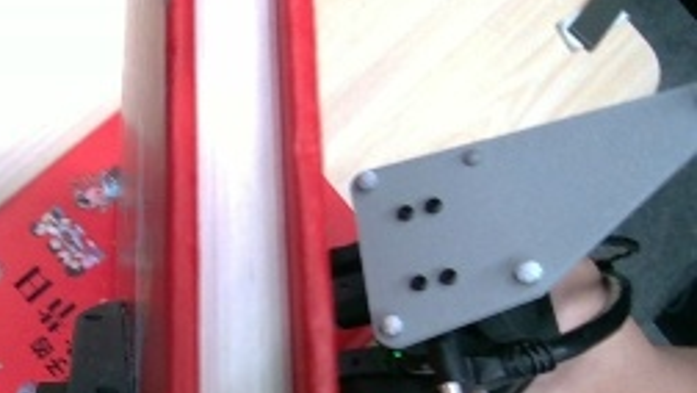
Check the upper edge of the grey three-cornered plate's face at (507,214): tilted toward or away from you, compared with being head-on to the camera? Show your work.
Normal (right, down, forward): (-0.27, -0.36, -0.89)
Result: away
